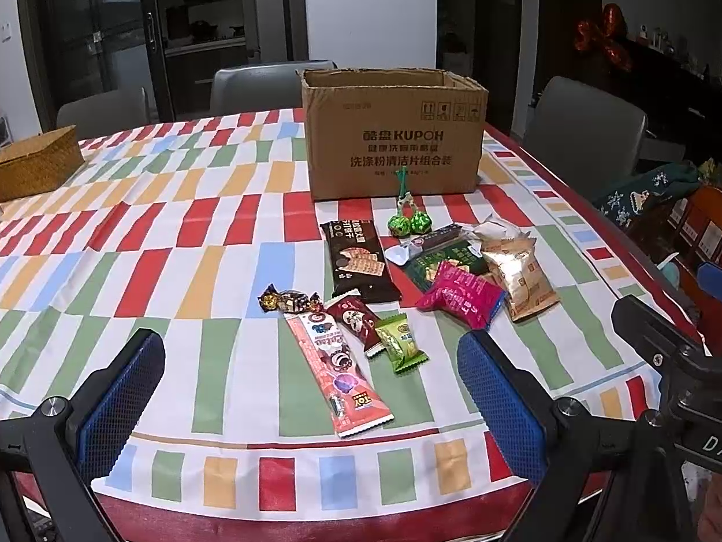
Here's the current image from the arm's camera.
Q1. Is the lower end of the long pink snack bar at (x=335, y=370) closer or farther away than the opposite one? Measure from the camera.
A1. Closer.

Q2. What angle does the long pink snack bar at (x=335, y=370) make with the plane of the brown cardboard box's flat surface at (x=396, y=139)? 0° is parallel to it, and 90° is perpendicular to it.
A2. 71 degrees.

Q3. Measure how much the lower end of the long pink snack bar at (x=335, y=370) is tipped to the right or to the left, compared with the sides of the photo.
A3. 27 degrees right.

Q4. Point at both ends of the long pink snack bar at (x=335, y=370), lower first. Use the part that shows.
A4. (x=367, y=433) and (x=303, y=306)

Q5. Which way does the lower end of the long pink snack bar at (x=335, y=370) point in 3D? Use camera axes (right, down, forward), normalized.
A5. [0.44, 0.60, -0.67]

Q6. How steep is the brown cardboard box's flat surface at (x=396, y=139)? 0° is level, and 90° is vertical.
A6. 89 degrees.

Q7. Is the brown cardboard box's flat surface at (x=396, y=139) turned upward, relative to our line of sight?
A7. No.

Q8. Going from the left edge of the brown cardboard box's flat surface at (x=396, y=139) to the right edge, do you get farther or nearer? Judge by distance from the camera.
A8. Farther.

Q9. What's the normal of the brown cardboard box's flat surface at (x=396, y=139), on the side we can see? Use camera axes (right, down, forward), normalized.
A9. [0.13, 0.67, -0.73]

